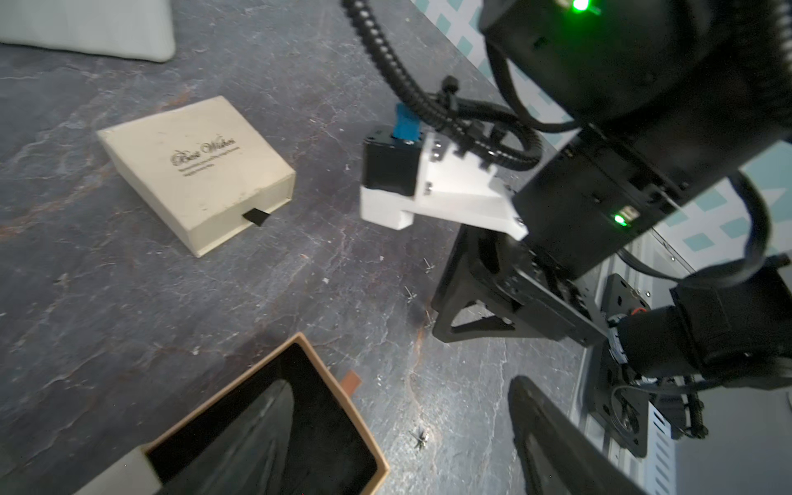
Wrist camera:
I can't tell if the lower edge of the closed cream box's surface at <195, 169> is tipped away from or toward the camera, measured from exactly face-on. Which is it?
toward
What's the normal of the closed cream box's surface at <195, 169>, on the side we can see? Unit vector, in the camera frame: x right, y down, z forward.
[0.40, -0.44, -0.80]
